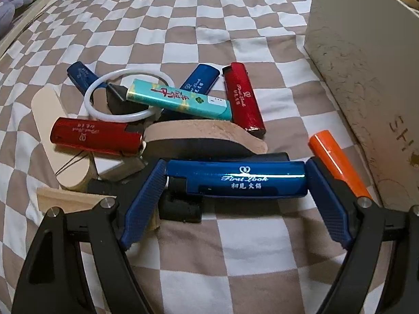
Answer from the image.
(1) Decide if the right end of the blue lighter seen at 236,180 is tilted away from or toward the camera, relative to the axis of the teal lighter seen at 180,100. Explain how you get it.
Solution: Ends: right 307,181; left 165,173
Axis, left to right (right, down, forward): x=0.99, y=0.07, z=-0.15
Other ends: right 232,113; left 128,87
Other axis, left to right: x=0.95, y=0.16, z=0.27
Result: toward
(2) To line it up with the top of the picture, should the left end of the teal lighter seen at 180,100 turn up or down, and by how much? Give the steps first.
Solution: Ends: left 128,87; right 232,113
Result: turn it down by 14 degrees
